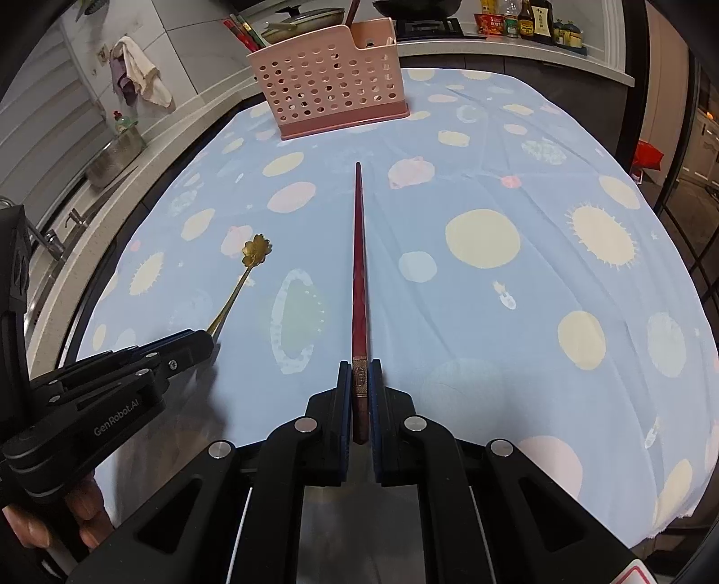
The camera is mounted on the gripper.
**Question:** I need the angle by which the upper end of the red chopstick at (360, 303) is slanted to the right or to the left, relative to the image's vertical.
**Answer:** 1 deg to the left

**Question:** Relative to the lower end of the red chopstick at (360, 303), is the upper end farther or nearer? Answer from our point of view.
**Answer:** farther

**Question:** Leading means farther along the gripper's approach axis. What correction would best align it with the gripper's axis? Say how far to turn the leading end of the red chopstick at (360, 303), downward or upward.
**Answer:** turn it 38 deg downward

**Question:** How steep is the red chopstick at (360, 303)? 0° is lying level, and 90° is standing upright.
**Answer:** 4 deg

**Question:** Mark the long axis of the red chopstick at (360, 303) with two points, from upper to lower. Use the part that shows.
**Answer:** (358, 162) and (361, 444)

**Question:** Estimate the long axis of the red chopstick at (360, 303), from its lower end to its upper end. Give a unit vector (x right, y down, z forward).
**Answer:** (-0.01, -0.78, 0.63)

